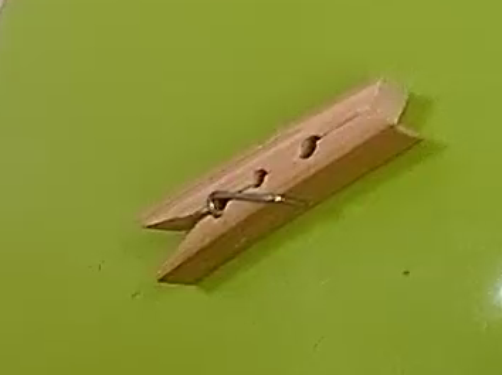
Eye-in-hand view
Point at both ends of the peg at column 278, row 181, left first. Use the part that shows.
column 150, row 266 and column 410, row 102
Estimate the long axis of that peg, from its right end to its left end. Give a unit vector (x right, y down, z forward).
[-0.74, 0.45, 0.50]
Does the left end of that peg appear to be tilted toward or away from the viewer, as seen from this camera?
Away from the viewer.
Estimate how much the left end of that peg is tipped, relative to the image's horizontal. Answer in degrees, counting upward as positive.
-32
